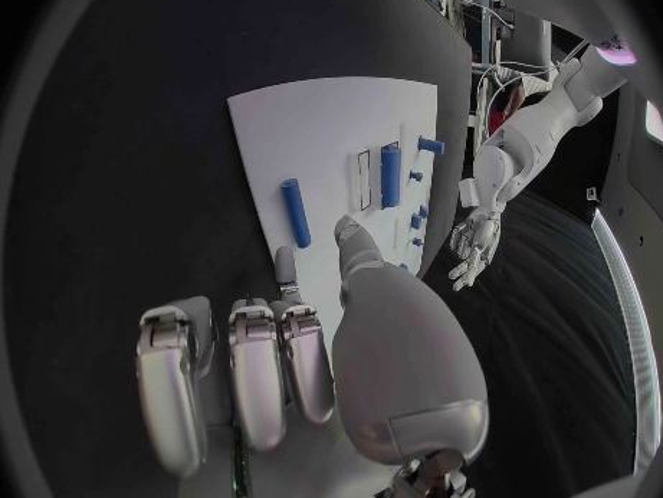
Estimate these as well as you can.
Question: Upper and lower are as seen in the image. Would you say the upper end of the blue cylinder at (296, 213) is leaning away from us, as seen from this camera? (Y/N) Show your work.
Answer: Ends: upper (288, 180); lower (305, 247)
Axis, lower to upper (right, down, forward): (-0.16, -0.76, -0.62)
Result: N

